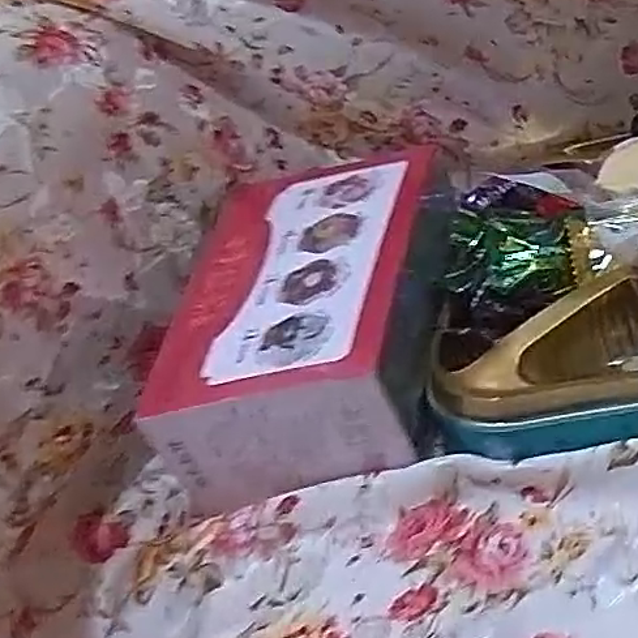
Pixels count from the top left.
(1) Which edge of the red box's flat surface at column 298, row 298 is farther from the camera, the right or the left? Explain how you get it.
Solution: Normal (right, down, forward): x=-0.37, y=-0.72, z=-0.58
Result: left
